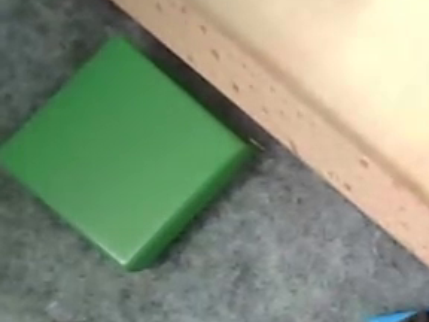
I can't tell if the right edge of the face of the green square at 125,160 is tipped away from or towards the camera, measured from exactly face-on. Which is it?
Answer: Towards
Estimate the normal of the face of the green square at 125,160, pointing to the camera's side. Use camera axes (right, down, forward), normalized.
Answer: (-0.26, -0.17, -0.95)
